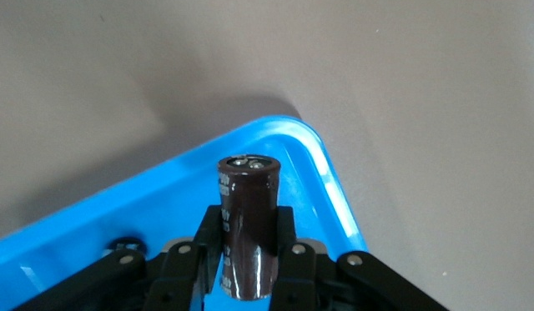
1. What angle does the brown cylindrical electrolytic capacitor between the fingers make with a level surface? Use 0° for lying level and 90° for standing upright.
6 degrees.
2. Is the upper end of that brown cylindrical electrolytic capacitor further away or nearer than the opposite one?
Nearer.
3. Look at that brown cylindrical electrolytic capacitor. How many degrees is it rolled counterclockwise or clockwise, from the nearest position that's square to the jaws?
1 degree CCW.
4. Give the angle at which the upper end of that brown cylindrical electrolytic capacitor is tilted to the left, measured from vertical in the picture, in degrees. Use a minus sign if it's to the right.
2
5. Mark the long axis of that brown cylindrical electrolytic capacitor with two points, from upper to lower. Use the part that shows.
<246, 155> and <252, 299>
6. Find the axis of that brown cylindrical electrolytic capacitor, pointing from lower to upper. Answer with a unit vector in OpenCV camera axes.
[-0.03, -0.97, -0.24]
